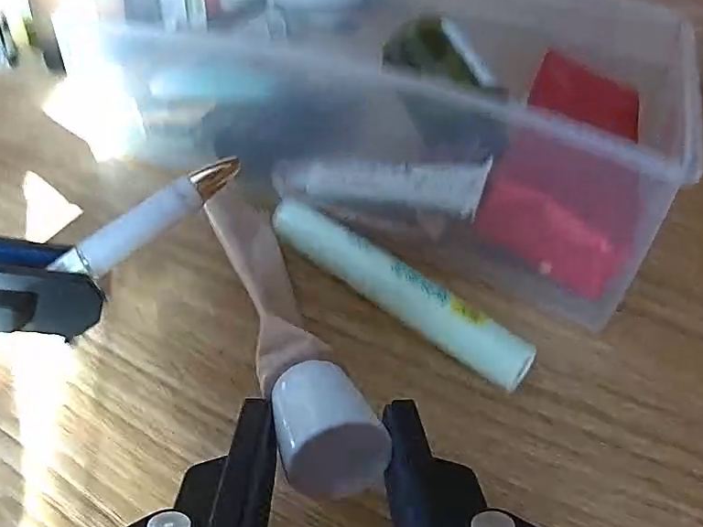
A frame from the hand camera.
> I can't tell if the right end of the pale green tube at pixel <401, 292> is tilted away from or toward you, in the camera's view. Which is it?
toward
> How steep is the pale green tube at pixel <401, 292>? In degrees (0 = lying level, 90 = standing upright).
1°
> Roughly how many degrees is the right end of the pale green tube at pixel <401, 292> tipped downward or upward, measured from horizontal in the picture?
down by 34°
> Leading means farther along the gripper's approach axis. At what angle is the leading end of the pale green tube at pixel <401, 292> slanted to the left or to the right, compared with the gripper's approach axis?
left by 47°
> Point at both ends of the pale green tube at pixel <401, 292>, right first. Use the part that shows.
<526, 377> and <275, 209>
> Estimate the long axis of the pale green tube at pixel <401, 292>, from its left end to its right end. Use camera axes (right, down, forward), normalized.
[0.71, 0.48, -0.51]
